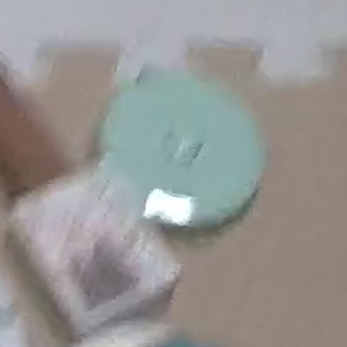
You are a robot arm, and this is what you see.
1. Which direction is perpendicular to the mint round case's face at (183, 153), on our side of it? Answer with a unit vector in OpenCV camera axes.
(0.13, -0.48, -0.87)
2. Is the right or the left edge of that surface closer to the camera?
The left edge
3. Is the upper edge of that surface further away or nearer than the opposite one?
Further away
